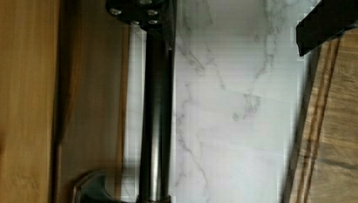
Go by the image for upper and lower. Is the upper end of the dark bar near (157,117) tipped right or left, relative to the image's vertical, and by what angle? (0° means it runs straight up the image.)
2 deg right
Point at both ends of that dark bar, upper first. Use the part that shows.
(160,35) and (153,202)
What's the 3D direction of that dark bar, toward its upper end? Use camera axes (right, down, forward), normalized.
(0.04, -1.00, 0.03)
